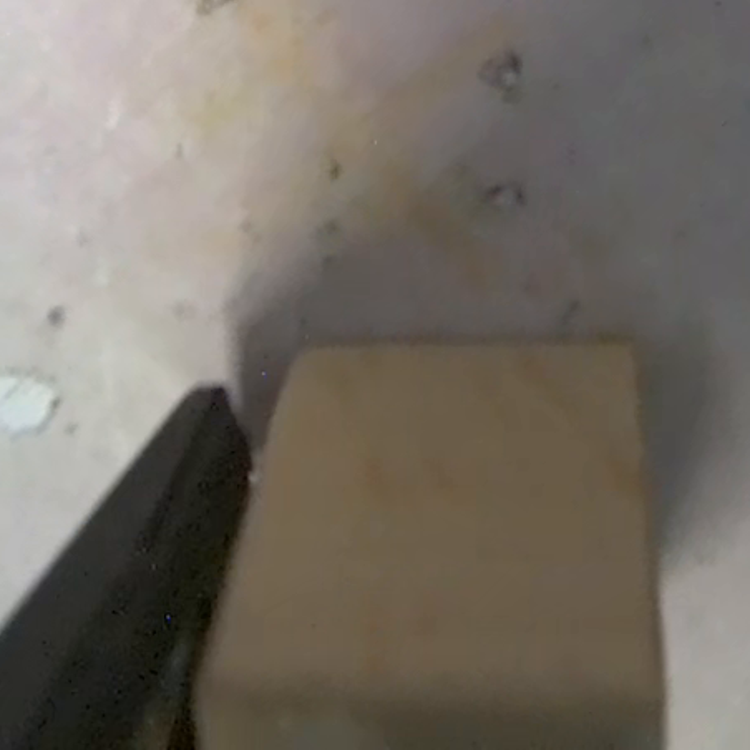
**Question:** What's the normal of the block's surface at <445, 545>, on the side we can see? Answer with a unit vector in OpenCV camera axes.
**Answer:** (-0.07, -0.72, -0.69)

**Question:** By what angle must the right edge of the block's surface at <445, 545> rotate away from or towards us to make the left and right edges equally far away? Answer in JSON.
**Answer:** {"turn": "away", "degrees": 3}

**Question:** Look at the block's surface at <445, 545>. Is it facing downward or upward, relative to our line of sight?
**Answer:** up

